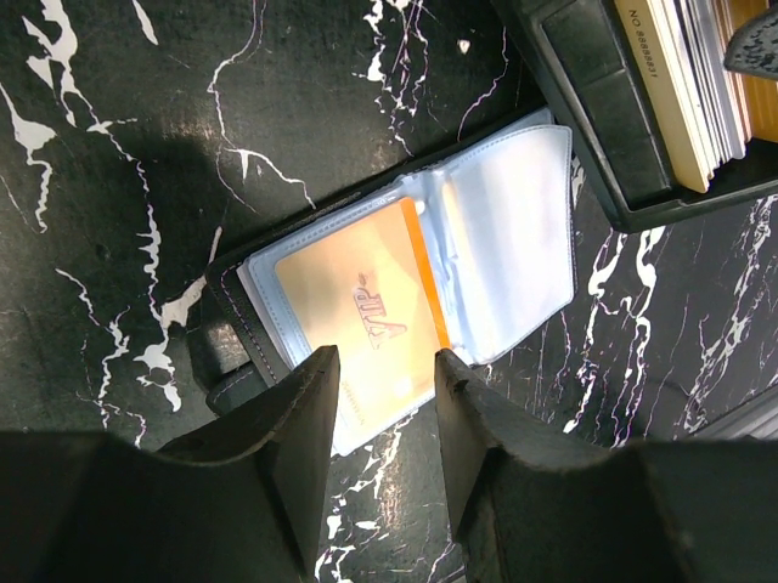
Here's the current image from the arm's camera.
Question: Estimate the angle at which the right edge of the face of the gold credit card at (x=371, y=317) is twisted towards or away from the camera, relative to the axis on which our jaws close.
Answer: Away by 30°

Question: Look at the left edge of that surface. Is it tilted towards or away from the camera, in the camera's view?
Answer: Towards

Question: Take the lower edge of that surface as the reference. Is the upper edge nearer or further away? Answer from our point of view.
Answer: Nearer

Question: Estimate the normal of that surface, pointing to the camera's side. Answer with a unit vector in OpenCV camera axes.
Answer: x=0.49, y=0.34, z=-0.80

